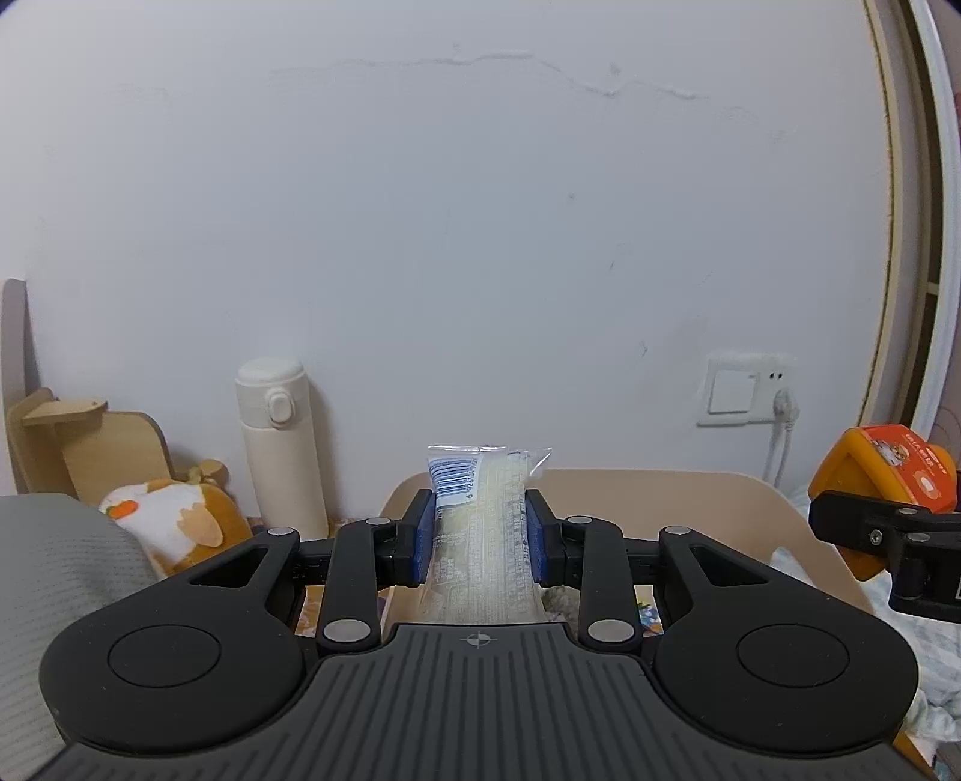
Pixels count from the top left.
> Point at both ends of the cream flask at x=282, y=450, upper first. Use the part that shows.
x=268, y=357 and x=302, y=543
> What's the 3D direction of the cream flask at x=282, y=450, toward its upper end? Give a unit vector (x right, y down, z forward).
[0.04, -0.93, -0.37]
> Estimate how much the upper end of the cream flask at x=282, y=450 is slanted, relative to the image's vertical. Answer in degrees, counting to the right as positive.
-10
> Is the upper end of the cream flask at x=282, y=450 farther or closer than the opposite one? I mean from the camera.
Closer
